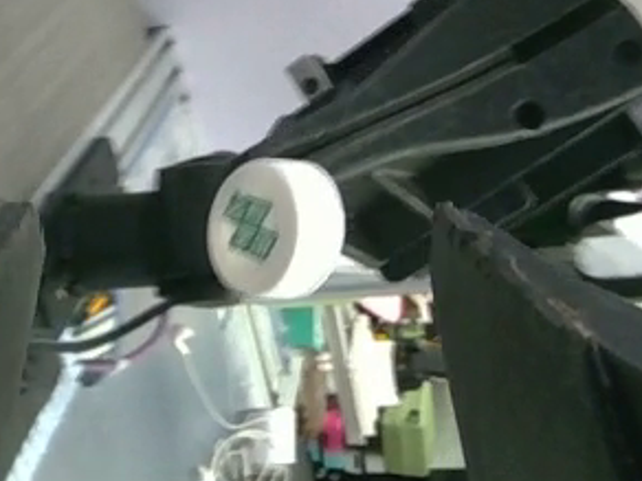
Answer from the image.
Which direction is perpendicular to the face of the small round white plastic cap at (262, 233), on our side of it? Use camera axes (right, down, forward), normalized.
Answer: x=-0.65, y=-0.03, z=-0.76
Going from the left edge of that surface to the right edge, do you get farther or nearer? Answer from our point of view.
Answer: nearer
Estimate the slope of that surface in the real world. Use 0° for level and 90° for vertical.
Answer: 60°
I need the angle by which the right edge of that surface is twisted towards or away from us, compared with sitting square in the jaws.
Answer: towards by 46°
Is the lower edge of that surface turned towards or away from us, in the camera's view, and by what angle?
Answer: towards by 3°
